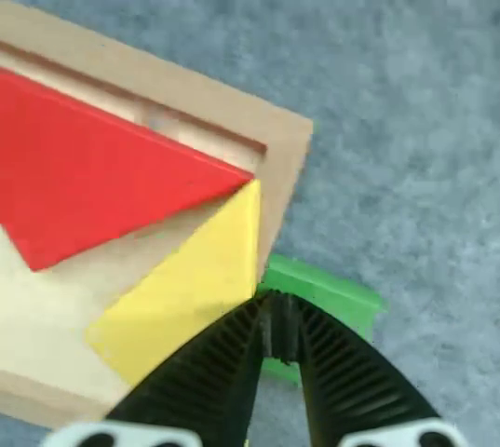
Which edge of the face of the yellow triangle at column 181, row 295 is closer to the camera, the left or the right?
The right edge
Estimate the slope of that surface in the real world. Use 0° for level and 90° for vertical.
3 degrees
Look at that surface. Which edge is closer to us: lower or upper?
The upper edge
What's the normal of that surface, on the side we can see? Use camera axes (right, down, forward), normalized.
x=-0.14, y=0.33, z=-0.93
